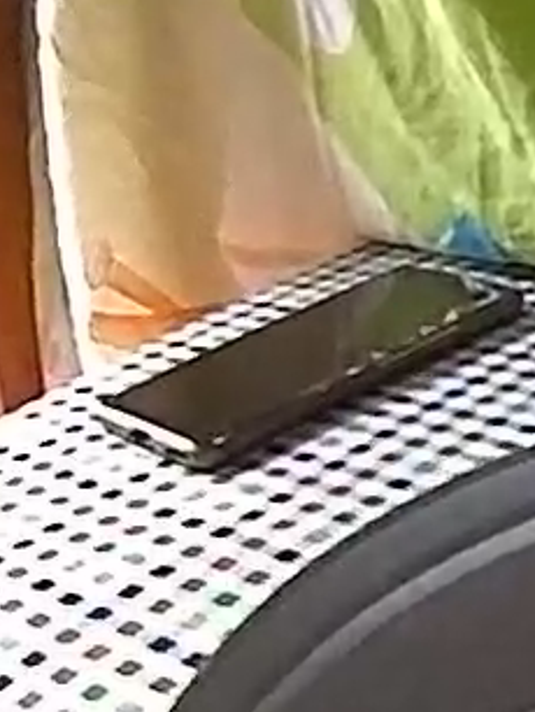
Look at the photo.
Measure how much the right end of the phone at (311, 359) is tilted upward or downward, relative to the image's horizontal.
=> upward by 25°
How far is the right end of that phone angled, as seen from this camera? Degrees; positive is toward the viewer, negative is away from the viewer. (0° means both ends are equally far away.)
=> -32
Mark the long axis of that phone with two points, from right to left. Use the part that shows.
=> (511, 269) and (116, 455)
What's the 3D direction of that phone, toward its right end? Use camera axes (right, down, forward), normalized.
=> [0.81, -0.33, 0.49]
